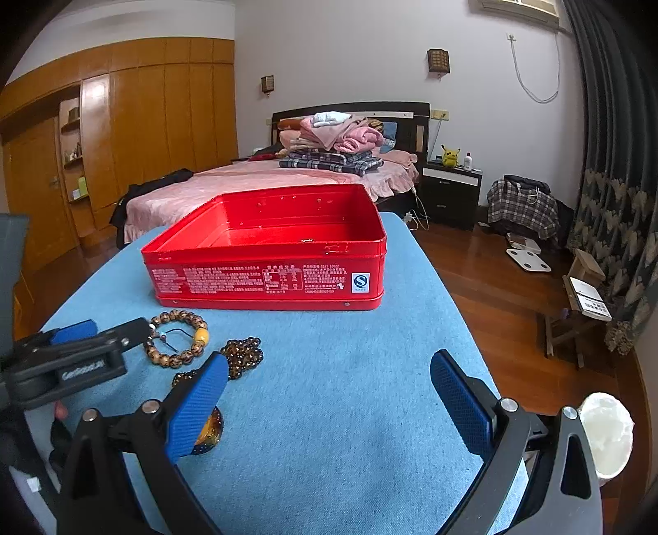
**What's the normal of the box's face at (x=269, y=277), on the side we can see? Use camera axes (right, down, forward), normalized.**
(-0.03, 0.49, -0.87)

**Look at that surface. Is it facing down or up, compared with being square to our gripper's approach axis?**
down

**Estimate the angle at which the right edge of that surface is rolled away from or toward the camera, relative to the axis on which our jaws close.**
2° toward

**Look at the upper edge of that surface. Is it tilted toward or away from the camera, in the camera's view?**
toward

